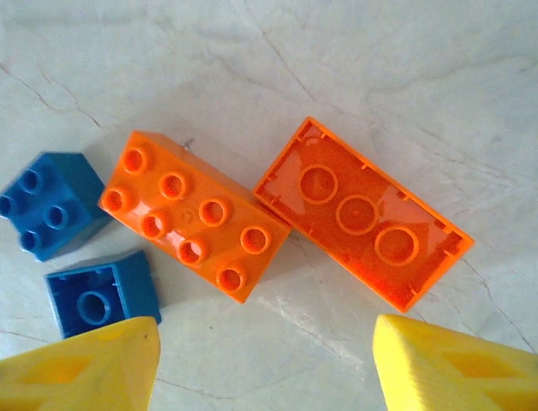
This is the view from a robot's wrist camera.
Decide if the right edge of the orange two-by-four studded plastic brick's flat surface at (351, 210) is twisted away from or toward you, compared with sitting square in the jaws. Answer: Toward.
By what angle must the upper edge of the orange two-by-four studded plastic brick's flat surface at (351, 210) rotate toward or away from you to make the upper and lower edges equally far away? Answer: Turn it 9 degrees away from me.
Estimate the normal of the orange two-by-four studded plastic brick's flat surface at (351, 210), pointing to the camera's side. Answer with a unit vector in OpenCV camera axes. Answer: [-0.19, 0.15, -0.97]
